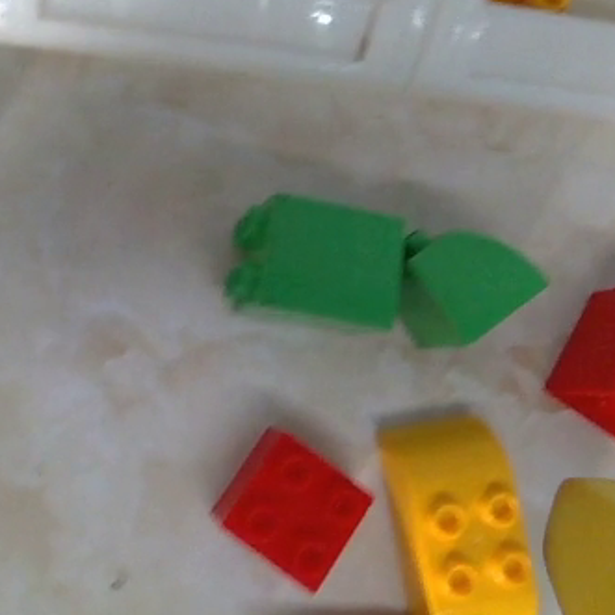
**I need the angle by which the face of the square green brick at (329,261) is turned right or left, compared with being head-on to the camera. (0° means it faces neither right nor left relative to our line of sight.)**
right by 17°

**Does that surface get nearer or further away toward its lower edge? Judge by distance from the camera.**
nearer

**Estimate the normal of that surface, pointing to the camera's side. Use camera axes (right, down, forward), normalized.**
(0.27, -0.09, -0.96)

